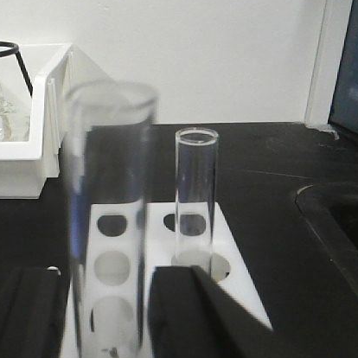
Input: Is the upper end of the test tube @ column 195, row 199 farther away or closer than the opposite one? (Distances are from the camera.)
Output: closer
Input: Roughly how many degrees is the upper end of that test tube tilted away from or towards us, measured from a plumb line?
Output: towards by 1 deg
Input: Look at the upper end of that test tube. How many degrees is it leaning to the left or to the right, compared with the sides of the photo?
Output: right by 2 deg
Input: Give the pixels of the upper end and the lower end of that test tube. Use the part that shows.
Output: column 197, row 127 and column 193, row 272
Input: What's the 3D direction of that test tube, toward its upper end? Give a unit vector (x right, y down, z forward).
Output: x=0.01, y=-0.88, z=-0.47
